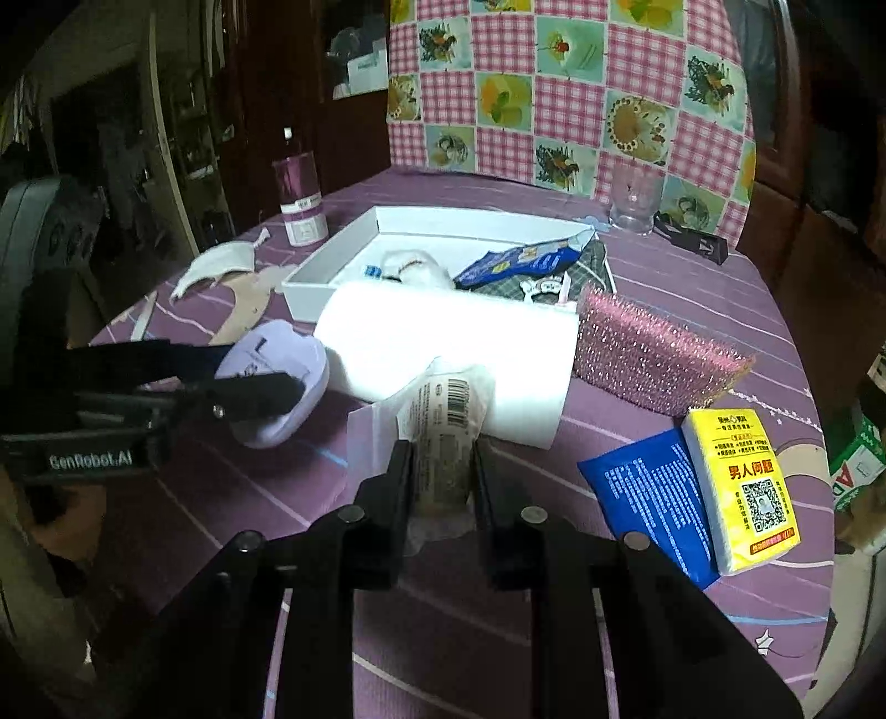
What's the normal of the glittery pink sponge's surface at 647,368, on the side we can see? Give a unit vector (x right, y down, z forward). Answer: x=-0.55, y=0.77, z=-0.33
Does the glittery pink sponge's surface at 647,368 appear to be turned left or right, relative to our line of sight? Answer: Left
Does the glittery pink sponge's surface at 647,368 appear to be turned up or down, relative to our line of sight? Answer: Down
